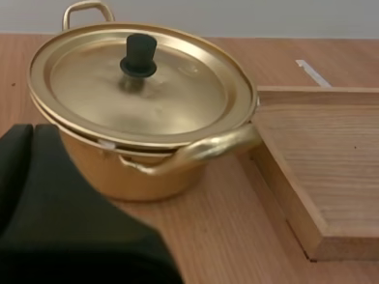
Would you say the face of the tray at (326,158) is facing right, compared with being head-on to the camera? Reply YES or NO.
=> YES
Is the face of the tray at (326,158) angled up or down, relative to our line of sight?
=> Up
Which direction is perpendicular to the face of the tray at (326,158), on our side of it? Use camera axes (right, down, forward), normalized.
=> [0.19, -0.73, -0.66]
